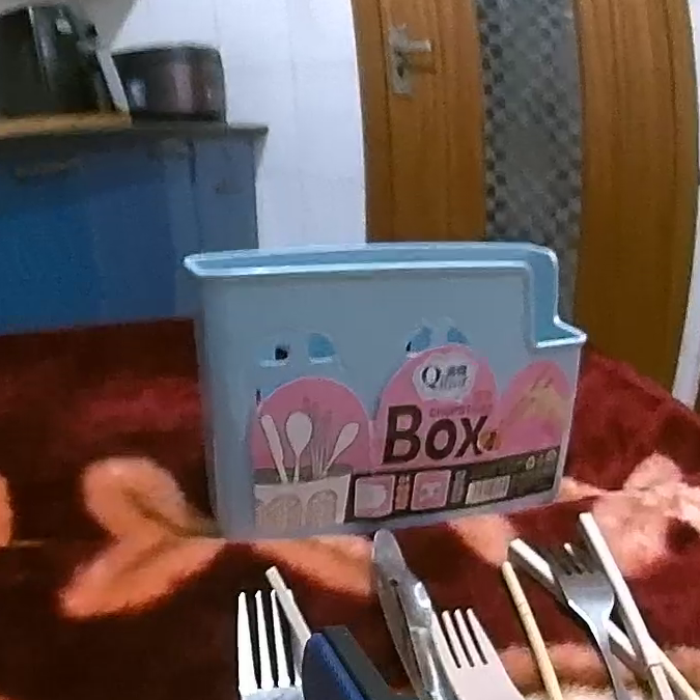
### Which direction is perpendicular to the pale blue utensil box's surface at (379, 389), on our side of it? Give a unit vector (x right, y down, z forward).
x=0.30, y=0.24, z=-0.92

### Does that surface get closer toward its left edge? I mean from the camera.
Yes

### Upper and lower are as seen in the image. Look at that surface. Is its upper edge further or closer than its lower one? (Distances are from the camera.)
Closer

